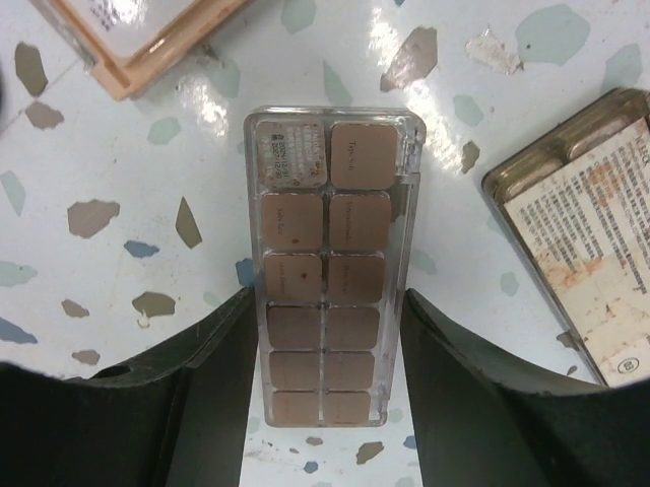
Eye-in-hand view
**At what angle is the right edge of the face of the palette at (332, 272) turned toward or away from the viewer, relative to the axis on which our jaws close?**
1° away from the viewer

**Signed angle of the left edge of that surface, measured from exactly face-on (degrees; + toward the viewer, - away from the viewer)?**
1

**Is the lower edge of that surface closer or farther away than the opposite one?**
farther away

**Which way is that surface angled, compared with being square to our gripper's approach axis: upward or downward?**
upward

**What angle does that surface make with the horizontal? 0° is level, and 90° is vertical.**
2°

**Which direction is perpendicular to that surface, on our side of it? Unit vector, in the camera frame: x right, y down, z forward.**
[-0.01, 0.45, -0.89]

